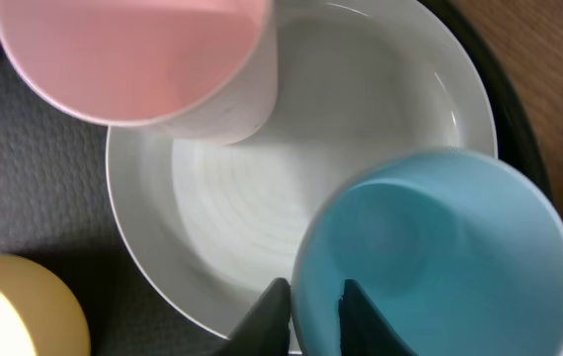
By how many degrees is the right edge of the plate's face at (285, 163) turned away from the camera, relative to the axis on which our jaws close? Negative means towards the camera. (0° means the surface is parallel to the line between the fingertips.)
2
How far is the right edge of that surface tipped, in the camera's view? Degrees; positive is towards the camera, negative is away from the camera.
3
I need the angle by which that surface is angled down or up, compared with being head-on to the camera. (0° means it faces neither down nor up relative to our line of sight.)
5 degrees up
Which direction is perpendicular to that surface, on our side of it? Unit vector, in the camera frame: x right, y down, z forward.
x=-0.07, y=-0.03, z=-1.00
